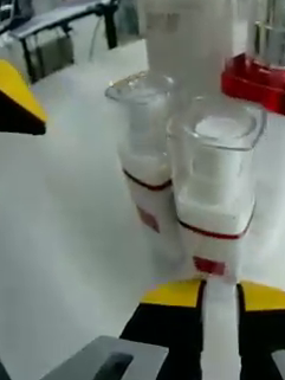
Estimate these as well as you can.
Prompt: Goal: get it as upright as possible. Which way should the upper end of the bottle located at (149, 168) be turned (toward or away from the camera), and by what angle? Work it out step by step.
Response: Ends: upper (136, 72); lower (169, 263)
Axis, lower to upper (right, down, forward): [-0.17, -0.77, -0.62]
Up: [-0.20, -0.67, -0.71]
Result: Turn it toward the camera by 8°

